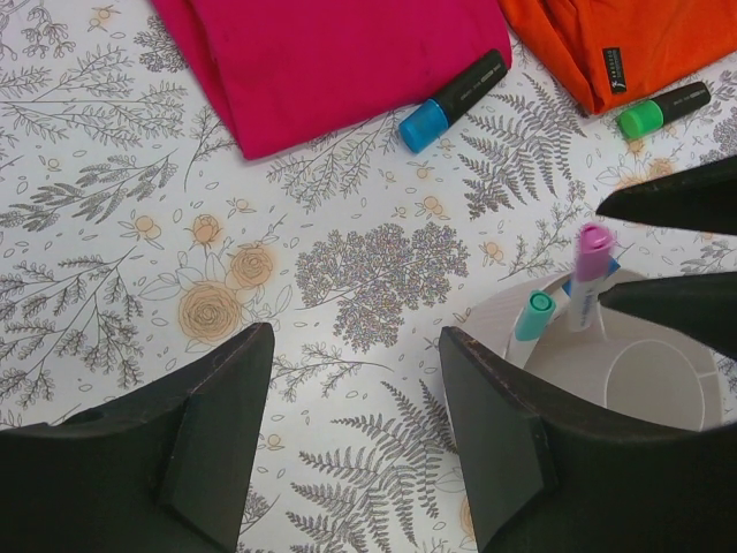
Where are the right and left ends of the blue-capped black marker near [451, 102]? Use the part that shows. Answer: [502, 57] and [405, 143]
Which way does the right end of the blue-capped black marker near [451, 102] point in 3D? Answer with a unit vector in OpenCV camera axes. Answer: x=0.71, y=-0.67, z=0.23
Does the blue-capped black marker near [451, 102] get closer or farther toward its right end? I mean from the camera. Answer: Farther
